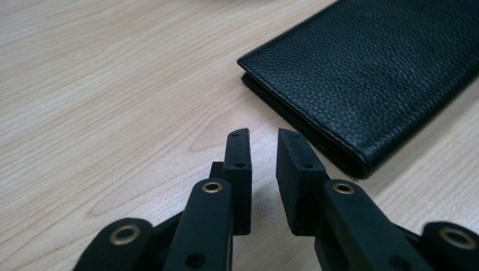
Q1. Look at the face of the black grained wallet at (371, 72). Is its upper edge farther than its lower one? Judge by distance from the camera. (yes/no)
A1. yes

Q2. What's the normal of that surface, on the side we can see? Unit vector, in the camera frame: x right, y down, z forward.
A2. (-0.13, -0.55, -0.83)

